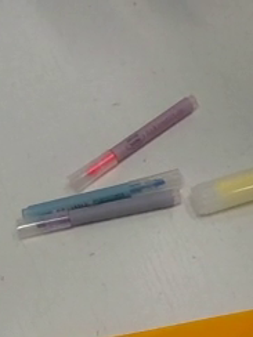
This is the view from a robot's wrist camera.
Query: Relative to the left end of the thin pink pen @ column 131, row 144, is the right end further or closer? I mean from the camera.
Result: Further.
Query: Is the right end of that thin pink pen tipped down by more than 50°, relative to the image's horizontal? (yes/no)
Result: No.
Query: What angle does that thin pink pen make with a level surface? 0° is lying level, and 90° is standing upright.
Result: 1°.
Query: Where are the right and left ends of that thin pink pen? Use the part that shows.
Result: column 196, row 99 and column 69, row 188
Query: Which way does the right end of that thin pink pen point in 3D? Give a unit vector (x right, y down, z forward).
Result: x=0.78, y=-0.55, z=0.30
